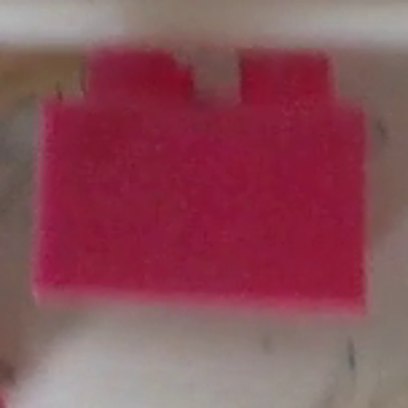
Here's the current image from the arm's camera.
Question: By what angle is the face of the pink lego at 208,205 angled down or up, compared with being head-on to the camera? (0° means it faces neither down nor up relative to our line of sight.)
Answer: down by 2 degrees

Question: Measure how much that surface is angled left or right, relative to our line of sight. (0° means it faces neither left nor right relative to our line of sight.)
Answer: left by 5 degrees

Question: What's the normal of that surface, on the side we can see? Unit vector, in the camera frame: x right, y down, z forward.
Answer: (-0.09, 0.04, -1.00)

